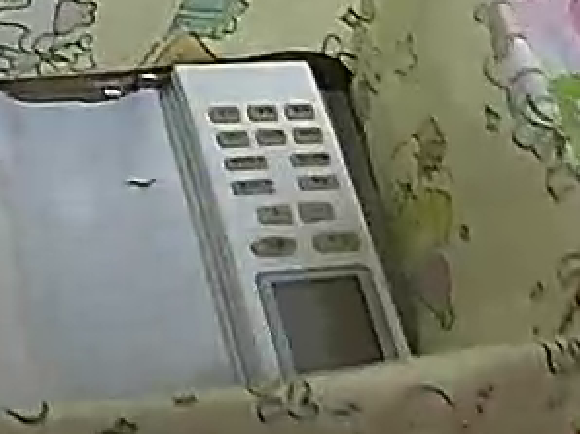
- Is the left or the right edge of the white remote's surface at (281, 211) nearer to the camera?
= Left.
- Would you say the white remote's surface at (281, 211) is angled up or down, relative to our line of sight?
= Up.
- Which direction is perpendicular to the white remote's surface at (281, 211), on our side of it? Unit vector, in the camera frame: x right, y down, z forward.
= (0.30, -0.53, -0.80)
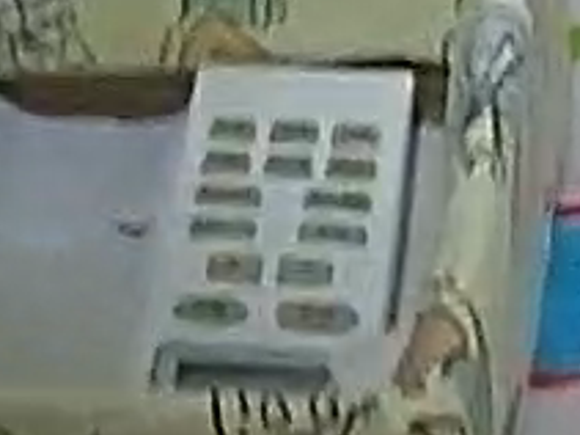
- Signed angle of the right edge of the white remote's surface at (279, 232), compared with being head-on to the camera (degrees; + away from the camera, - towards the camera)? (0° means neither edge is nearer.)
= -6
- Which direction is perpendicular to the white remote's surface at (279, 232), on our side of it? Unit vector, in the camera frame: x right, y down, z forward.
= (-0.08, -0.66, -0.75)
